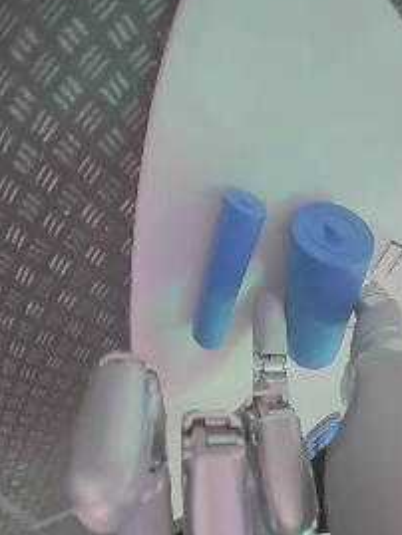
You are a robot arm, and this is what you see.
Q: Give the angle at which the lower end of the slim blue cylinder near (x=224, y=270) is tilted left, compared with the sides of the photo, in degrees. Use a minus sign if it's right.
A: 16
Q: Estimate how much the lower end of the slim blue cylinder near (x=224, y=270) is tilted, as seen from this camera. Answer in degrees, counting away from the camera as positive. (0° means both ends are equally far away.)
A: 35
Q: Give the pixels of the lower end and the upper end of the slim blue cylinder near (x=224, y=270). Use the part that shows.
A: (x=204, y=348) and (x=249, y=193)
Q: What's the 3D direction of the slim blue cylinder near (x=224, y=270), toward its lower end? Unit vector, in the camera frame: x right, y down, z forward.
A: (-0.22, 0.80, 0.55)
